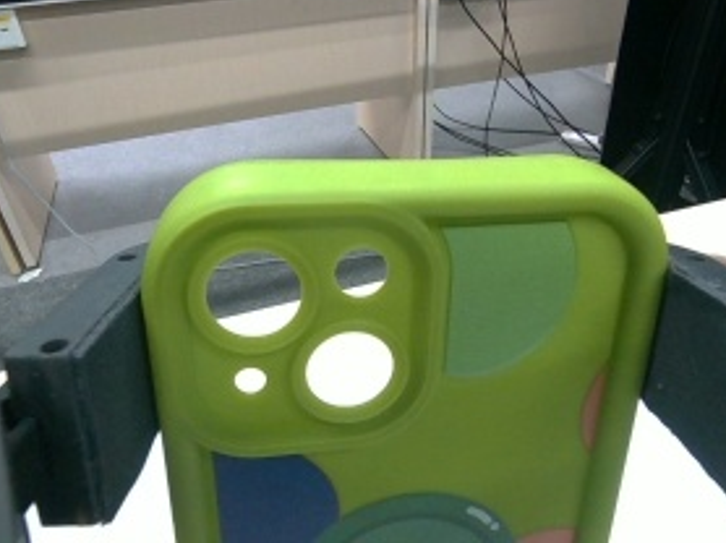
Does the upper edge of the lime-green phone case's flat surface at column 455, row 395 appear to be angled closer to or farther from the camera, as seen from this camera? closer
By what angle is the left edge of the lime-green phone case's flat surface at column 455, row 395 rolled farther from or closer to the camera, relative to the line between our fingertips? 6° closer
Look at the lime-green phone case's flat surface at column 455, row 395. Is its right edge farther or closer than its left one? farther
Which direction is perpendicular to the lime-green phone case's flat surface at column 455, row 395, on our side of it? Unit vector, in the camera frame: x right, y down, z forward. x=0.12, y=0.36, z=-0.93
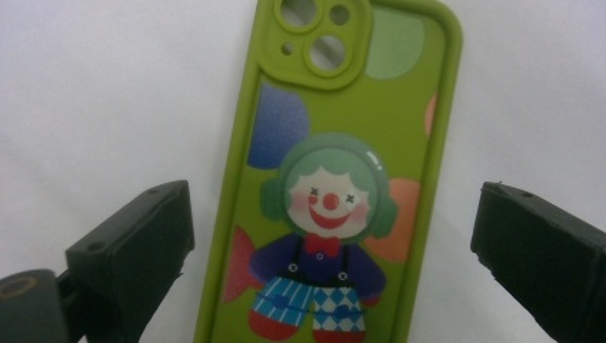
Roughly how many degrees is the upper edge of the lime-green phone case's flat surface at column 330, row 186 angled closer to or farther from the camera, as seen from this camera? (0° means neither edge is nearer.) 4° closer
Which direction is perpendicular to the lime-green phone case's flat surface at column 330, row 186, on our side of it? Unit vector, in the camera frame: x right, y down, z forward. x=0.05, y=0.03, z=-1.00
